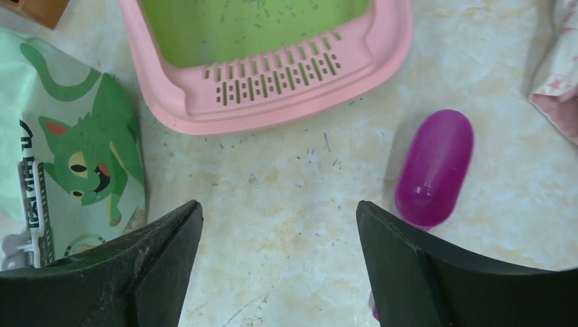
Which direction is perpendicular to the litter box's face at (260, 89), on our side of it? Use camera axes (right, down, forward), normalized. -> x=-0.06, y=0.09, z=-0.99
